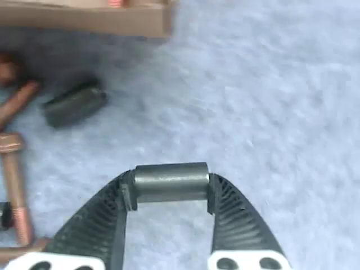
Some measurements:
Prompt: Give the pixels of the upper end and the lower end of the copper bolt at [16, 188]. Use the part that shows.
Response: [8, 132] and [25, 245]

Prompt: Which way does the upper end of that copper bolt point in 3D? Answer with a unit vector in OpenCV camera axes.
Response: (0.00, -0.98, -0.20)

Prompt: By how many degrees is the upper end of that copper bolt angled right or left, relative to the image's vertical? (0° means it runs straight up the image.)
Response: Left by 8°.

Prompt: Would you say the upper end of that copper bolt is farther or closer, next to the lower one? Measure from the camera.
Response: Closer.

